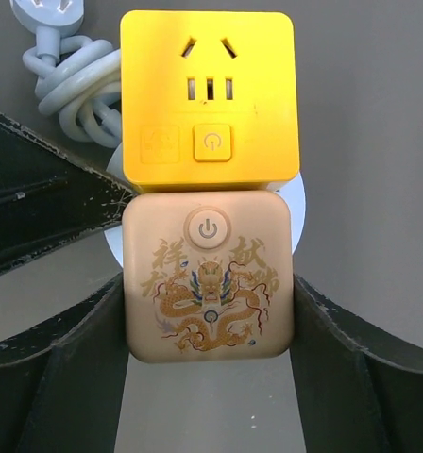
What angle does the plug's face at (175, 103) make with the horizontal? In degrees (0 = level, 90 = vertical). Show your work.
Normal (right, down, forward): (0.07, -0.04, -1.00)
Up: (0.06, -0.03, -1.00)
Result: 1°.
